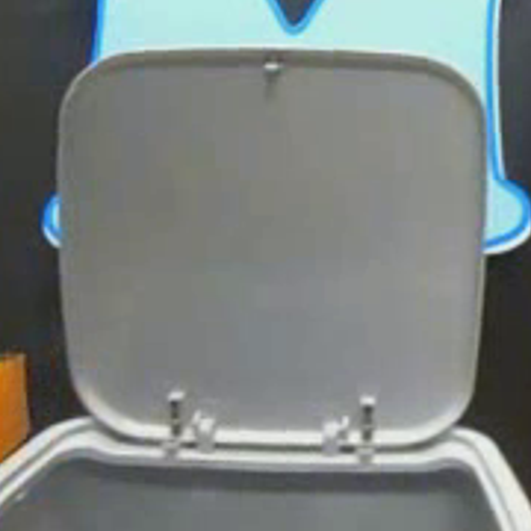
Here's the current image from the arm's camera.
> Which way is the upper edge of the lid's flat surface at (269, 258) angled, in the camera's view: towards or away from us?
towards
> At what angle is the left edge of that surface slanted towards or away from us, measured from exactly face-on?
4° away
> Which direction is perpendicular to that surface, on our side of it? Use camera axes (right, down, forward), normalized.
(-0.06, 0.29, -0.95)
